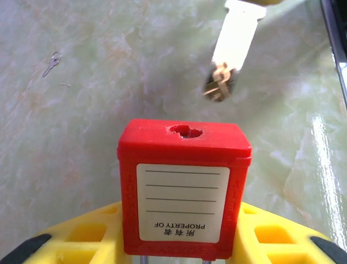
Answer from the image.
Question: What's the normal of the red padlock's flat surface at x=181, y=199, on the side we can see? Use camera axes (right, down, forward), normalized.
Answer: x=-0.01, y=0.37, z=-0.93

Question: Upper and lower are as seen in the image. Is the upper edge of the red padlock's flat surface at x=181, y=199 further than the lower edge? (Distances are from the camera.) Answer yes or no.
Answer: no

